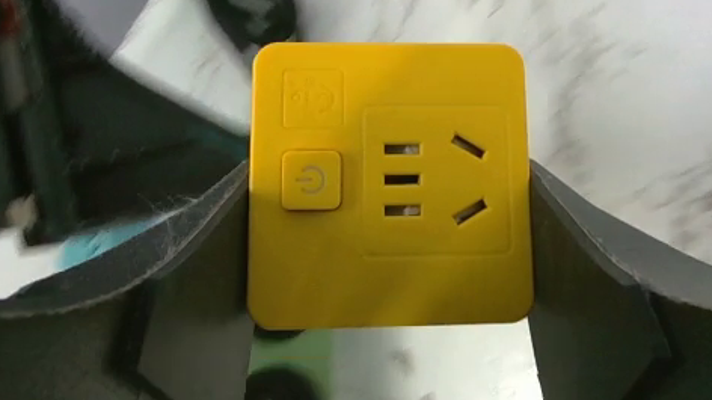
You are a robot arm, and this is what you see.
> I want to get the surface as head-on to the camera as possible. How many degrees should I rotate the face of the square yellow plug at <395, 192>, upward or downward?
turn it down by 2°
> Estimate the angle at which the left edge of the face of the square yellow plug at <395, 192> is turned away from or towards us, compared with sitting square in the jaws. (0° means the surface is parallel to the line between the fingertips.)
towards by 2°
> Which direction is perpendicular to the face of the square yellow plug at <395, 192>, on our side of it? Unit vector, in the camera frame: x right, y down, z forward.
(-0.03, -0.03, -1.00)
